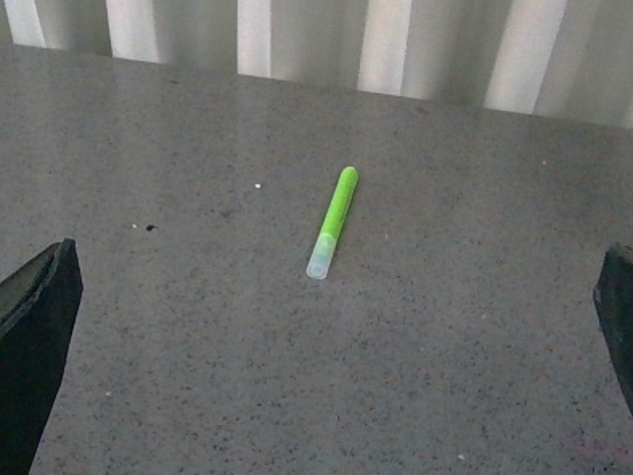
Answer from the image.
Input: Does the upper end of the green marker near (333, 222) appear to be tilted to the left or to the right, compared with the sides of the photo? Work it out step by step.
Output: Ends: upper (352, 167); lower (313, 278)
Result: To the right.
